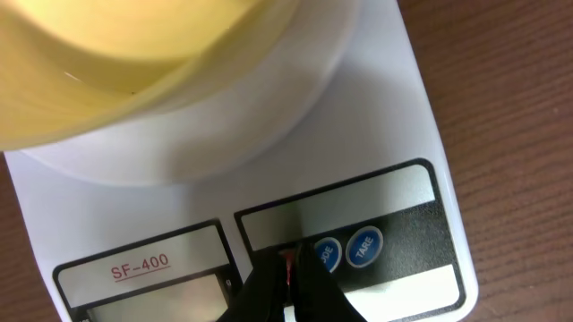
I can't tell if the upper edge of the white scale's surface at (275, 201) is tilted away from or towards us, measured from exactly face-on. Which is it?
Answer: towards
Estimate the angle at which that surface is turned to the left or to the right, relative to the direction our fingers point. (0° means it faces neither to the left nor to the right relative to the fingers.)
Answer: left by 4°
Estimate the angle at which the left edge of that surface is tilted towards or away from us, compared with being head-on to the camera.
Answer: away by 6°
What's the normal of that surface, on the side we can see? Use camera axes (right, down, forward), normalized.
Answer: x=-0.07, y=0.09, z=-0.99
